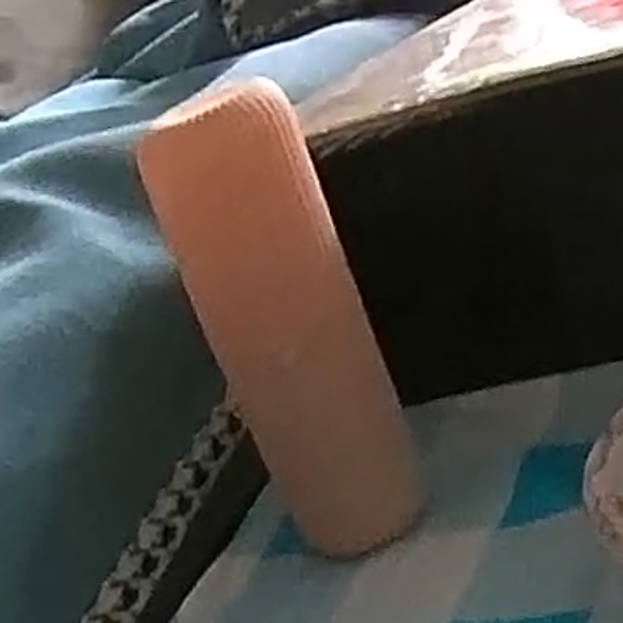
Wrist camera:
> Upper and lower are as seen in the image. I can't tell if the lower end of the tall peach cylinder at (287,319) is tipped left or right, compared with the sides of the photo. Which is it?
right
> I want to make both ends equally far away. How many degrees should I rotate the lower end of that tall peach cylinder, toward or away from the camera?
turn it toward the camera by 18°
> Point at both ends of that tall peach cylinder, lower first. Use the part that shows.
(377,547) and (207,91)
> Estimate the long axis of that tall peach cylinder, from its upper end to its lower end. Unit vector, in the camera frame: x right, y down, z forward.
(0.35, 0.89, 0.30)
